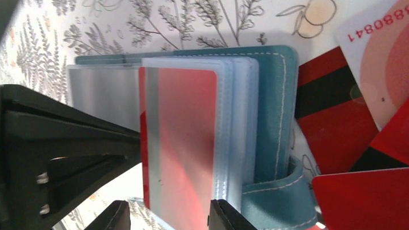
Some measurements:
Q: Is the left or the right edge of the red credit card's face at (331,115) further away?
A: left
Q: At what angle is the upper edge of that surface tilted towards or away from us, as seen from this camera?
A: towards by 10°
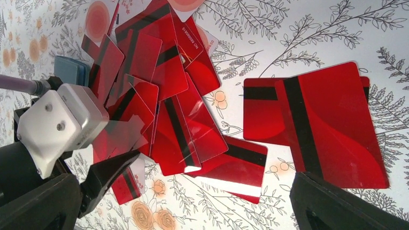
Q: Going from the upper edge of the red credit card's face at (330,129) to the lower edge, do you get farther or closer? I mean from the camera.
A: farther
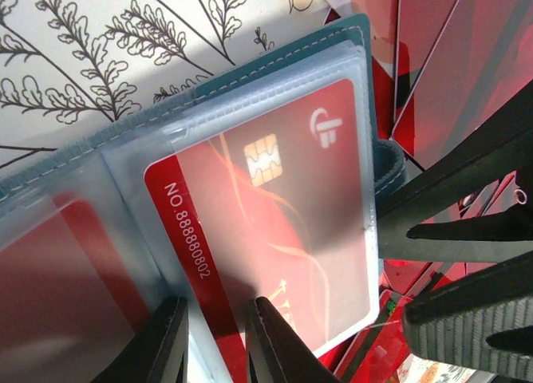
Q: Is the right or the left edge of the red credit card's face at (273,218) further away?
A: right
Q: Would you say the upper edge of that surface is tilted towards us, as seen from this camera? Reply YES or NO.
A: YES
